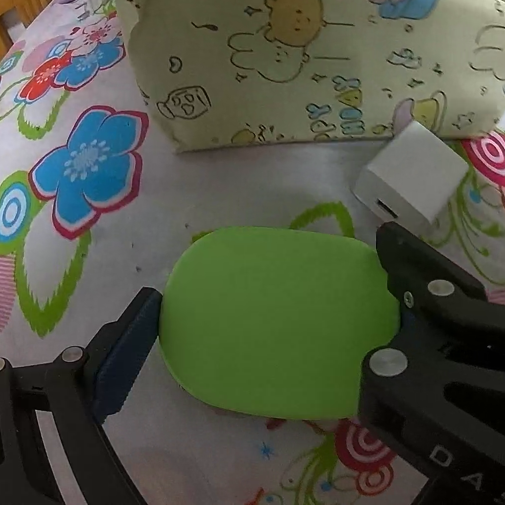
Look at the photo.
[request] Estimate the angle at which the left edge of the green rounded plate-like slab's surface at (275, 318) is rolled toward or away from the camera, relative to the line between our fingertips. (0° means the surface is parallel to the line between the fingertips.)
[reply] 1° away from the camera
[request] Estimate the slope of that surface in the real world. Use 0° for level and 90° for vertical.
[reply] 2°
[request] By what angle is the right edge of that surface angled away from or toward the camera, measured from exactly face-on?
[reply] 1° toward the camera
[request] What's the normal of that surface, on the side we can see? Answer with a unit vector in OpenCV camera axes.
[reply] x=-0.08, y=-0.31, z=-0.95
